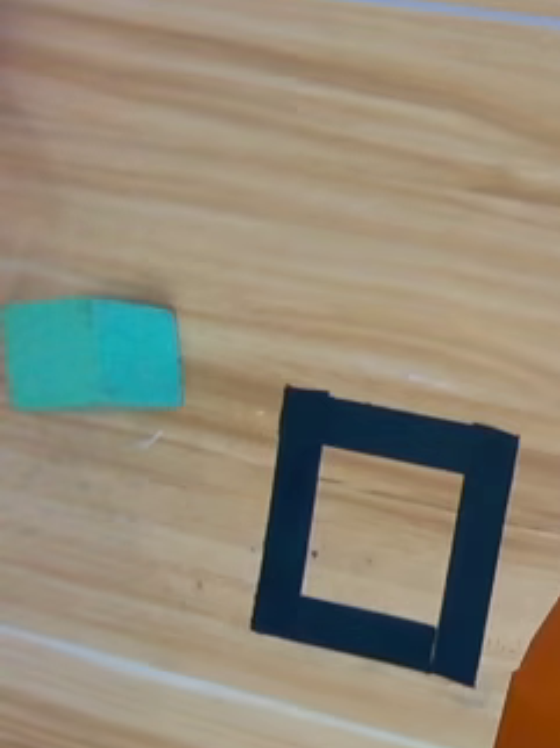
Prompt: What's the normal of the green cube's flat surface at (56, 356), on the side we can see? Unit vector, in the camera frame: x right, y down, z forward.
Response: x=-0.59, y=-0.05, z=-0.80

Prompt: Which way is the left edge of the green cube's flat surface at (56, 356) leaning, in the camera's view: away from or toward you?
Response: away

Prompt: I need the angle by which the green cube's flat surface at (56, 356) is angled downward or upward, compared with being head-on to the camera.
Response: 5° up

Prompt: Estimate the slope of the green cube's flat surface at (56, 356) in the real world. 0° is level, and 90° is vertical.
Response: 0°

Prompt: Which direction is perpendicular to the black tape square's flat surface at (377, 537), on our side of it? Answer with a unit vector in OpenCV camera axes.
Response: x=-0.59, y=-0.05, z=-0.80

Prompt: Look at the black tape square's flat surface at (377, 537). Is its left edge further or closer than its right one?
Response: further

